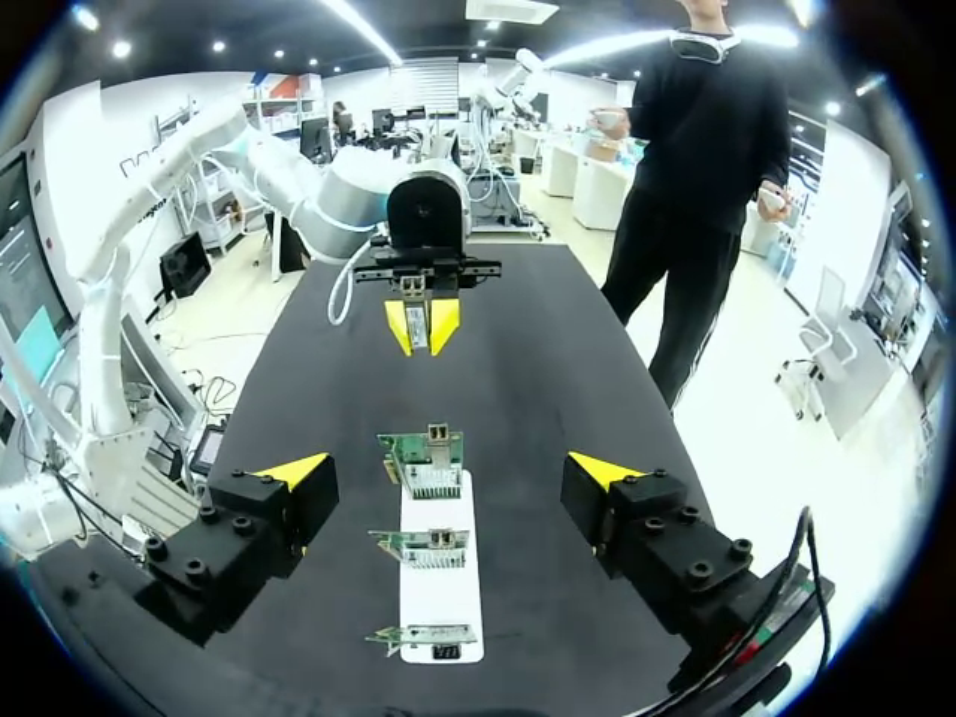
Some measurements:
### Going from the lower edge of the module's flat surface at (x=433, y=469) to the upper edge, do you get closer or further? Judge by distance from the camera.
Closer.

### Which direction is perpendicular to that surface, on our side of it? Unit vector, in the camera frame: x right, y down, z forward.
[0.08, 0.68, -0.73]

